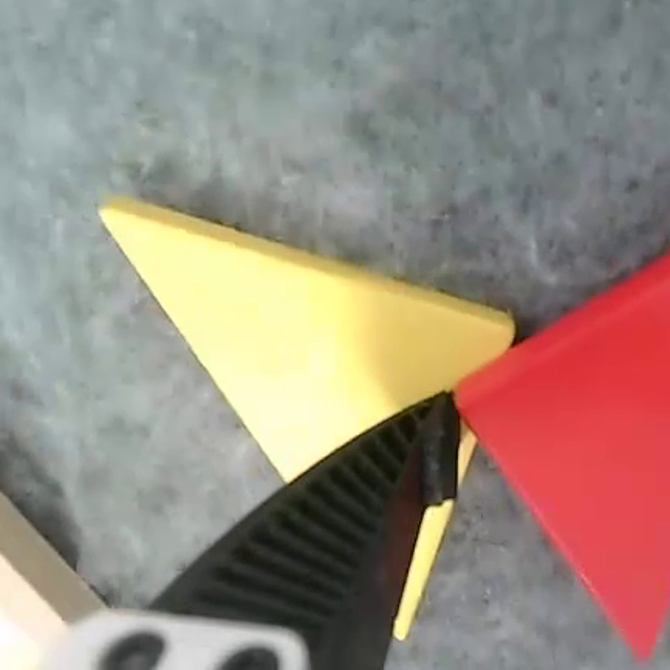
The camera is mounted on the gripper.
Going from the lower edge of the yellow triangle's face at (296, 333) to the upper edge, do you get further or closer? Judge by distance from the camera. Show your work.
Normal (right, down, forward): [-0.24, 0.43, -0.87]
Result: closer
